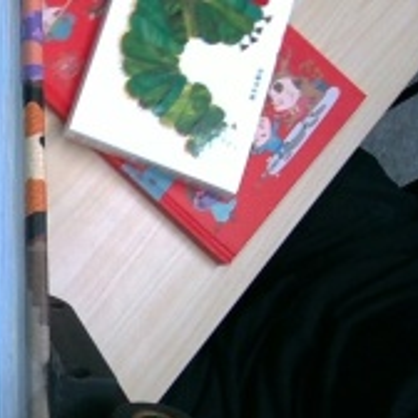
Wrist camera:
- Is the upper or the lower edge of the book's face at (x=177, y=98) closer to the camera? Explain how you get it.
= Normal (right, down, forward): [0.50, -0.21, -0.84]
Result: the lower edge
